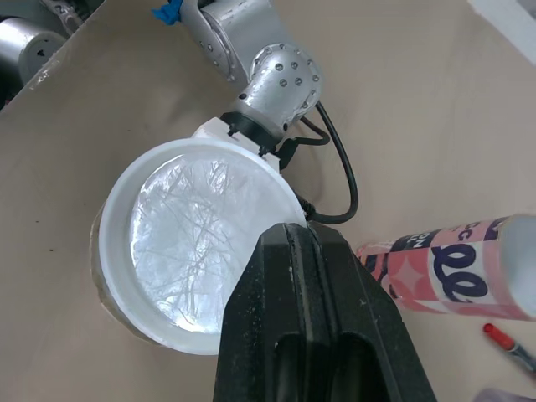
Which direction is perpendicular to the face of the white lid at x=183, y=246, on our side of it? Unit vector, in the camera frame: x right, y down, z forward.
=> x=0.05, y=-0.08, z=-1.00
